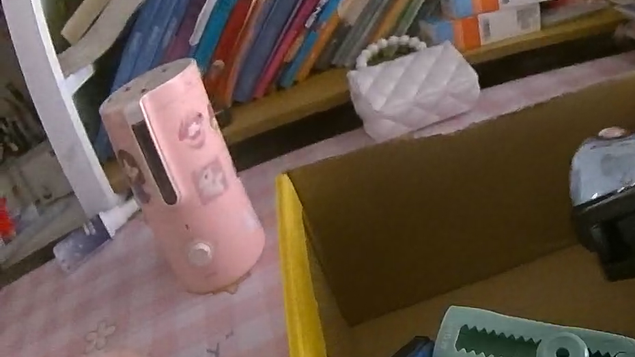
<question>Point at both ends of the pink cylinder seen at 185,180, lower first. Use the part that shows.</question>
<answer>233,285 and 147,71</answer>
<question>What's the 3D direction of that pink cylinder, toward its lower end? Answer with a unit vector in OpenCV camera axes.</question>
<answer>[0.27, 0.85, 0.45]</answer>
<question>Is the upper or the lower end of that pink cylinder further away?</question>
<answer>Lower</answer>
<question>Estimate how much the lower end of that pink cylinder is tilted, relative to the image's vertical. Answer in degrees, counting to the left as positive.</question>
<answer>-22</answer>
